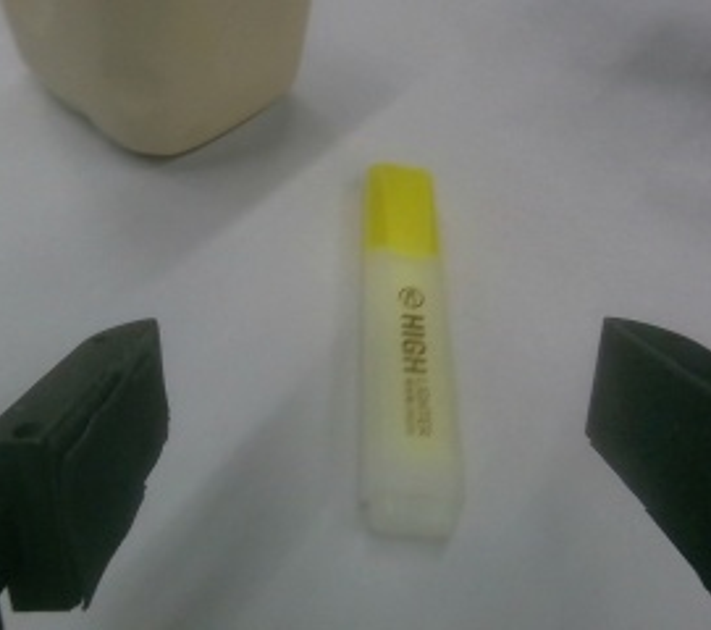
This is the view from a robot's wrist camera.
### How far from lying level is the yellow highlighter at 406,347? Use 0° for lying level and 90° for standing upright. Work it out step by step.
Ends: upper 397,164; lower 414,536
Axis, lower to upper (right, down, forward): (0.01, -0.83, 0.56)
Up: (0.22, -0.53, -0.82)
Result: 1°

